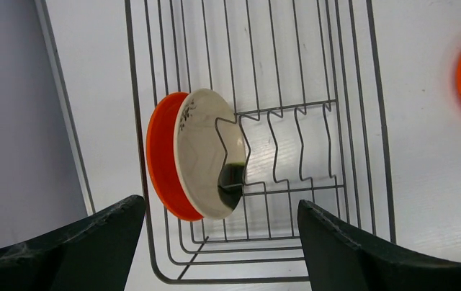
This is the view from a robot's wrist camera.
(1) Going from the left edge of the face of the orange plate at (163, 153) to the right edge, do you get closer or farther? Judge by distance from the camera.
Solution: Farther
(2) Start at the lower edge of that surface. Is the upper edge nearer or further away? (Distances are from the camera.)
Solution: Further away
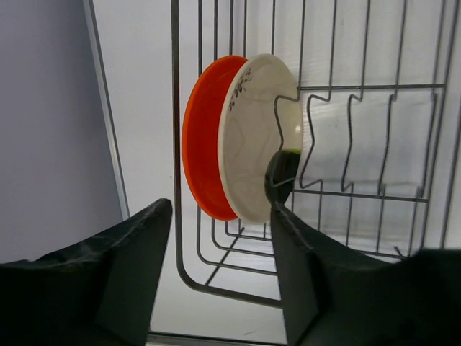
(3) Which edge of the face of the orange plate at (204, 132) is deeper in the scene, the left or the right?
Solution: The right edge
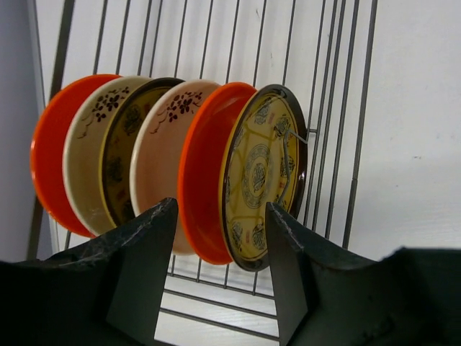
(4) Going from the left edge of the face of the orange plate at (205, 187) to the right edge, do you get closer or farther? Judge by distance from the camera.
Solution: Farther
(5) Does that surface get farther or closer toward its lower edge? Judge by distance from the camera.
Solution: Farther
